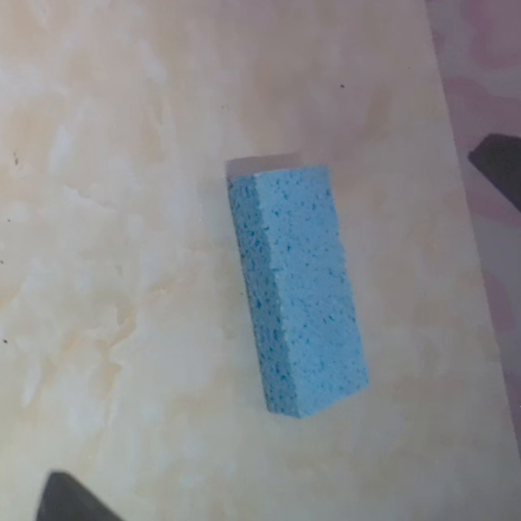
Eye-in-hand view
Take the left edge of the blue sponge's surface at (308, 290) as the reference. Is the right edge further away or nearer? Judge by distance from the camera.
Further away
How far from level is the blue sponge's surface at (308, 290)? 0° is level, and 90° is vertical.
3 degrees
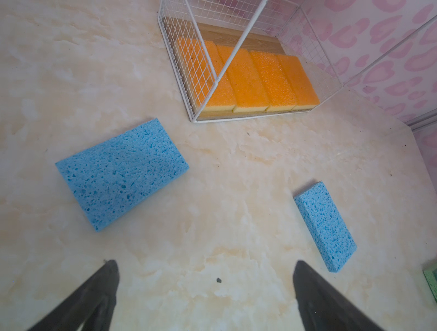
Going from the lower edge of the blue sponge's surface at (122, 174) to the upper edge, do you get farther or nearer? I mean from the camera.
Farther
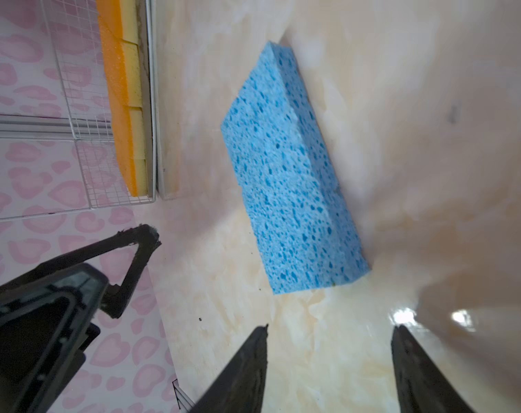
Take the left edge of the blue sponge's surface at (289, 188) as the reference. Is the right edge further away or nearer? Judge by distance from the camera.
Nearer
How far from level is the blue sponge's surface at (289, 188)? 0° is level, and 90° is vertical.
1 degree
